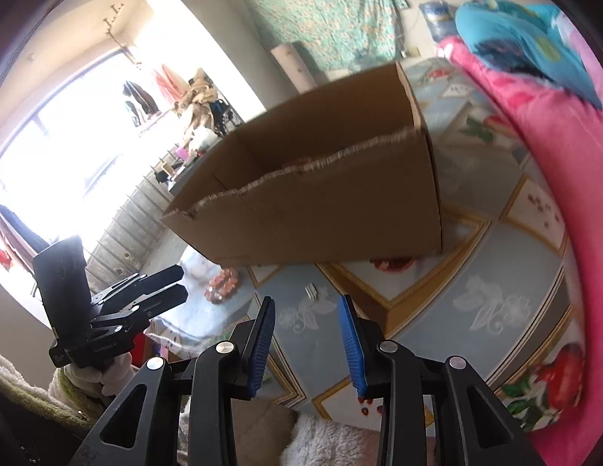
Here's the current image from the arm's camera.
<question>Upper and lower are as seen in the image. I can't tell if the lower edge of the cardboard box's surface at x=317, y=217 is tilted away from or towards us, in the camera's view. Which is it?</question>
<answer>away</answer>
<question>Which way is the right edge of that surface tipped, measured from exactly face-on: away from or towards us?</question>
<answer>towards</answer>
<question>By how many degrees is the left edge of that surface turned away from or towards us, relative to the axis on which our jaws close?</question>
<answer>away by 12 degrees</answer>
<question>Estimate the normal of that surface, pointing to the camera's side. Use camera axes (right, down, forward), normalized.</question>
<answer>(-0.23, 0.83, -0.52)</answer>
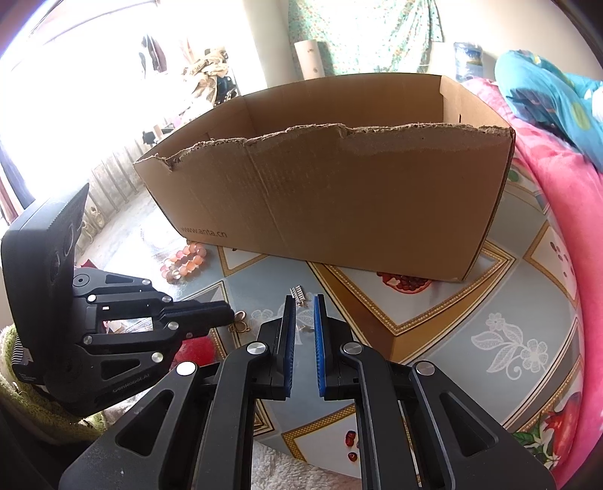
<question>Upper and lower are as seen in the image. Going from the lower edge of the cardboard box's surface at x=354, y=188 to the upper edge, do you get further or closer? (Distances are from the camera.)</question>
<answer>closer</answer>
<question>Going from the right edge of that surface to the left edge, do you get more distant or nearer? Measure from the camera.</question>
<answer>more distant</answer>
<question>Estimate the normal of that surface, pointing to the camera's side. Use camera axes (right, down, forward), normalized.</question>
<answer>(-0.36, 0.75, -0.56)</answer>
